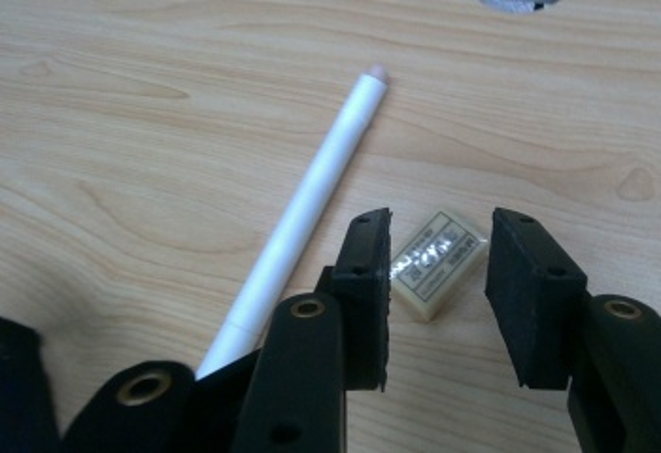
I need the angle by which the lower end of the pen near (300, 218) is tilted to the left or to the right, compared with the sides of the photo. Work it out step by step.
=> Ends: lower (214, 383); upper (380, 65)
Result: left by 28 deg
